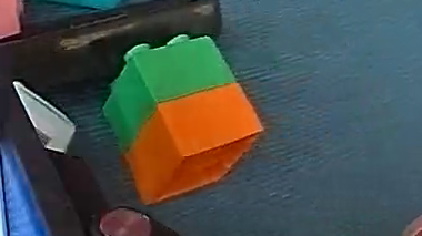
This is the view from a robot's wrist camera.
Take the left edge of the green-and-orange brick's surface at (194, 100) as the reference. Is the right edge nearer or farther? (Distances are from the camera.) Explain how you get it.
Normal (right, down, forward): x=0.40, y=-0.53, z=-0.75
Result: Farther.
